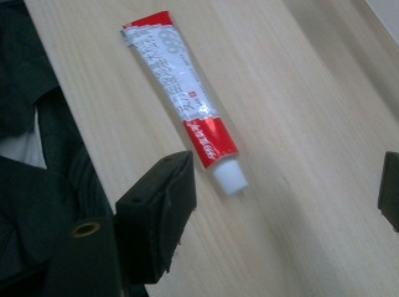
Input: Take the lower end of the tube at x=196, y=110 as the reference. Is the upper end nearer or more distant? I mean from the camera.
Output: More distant.
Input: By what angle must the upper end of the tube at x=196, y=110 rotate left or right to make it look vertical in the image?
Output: Turn it right by 27°.
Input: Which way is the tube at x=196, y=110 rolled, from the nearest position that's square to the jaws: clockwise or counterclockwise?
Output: Counterclockwise.
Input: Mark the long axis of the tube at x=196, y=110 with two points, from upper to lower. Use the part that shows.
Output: x=148, y=15 and x=237, y=192
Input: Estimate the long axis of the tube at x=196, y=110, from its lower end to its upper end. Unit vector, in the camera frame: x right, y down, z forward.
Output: x=-0.41, y=-0.85, z=0.33
